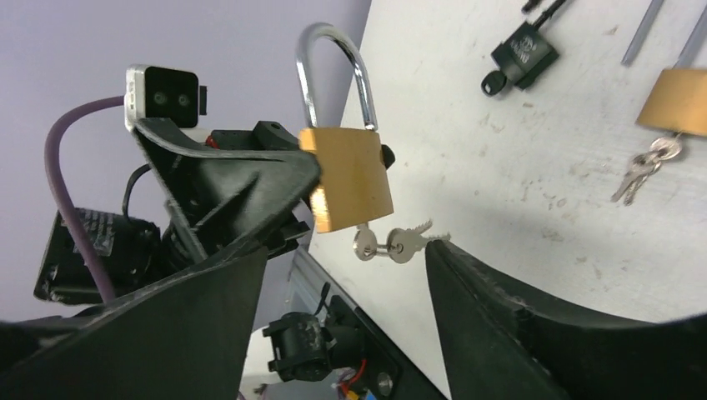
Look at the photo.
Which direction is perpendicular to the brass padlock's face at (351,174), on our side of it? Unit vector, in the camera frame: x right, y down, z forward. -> x=0.76, y=-0.13, z=-0.64
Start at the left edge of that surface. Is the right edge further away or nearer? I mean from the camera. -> further away
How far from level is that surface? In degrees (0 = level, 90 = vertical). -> 74°
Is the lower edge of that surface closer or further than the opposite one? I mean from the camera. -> closer
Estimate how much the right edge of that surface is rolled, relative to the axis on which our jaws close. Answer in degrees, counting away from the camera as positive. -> 49
